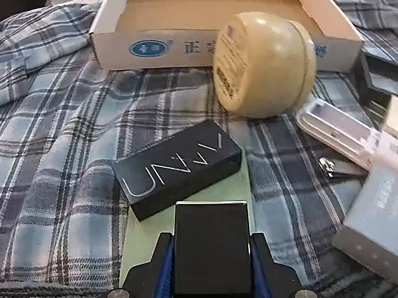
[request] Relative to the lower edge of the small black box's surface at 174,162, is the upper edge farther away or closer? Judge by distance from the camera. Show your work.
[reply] Normal (right, down, forward): (-0.01, -0.64, -0.77)
Result: farther away
